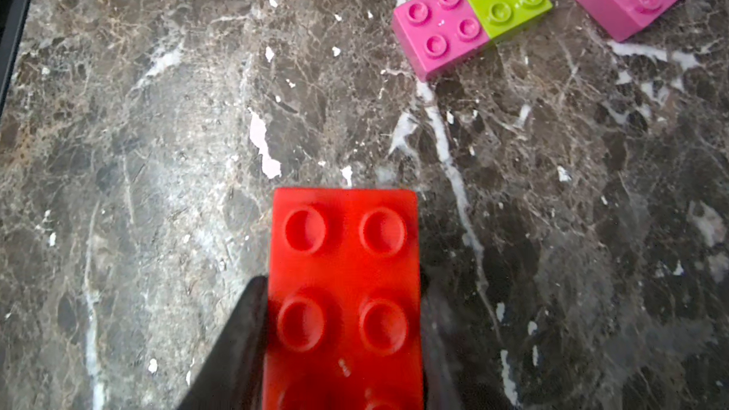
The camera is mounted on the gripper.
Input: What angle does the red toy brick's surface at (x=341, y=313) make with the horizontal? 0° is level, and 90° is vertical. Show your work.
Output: Normal (right, down, forward): [0.04, 0.04, -1.00]
Up: [-0.02, 0.05, -1.00]
Result: 3°
